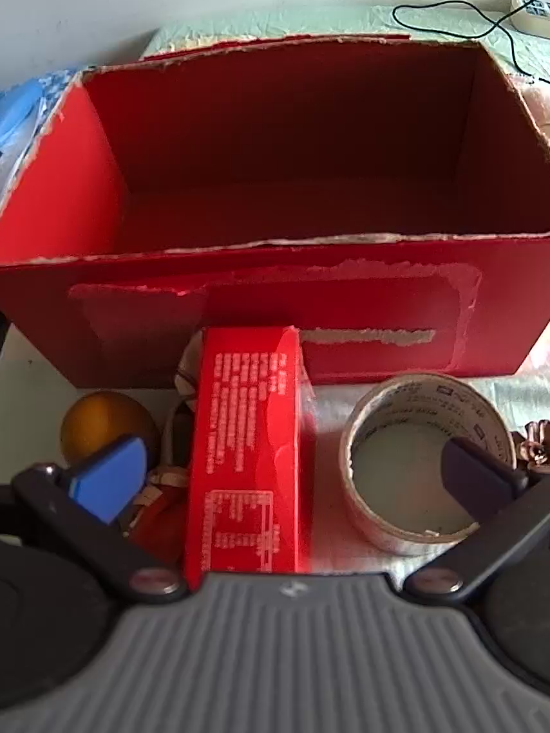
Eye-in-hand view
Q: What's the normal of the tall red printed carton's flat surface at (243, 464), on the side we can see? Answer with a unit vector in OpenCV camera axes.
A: x=-0.11, y=-0.42, z=-0.90
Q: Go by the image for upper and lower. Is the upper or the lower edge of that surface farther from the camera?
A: Upper.
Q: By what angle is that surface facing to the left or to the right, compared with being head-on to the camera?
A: Left by 10 deg.
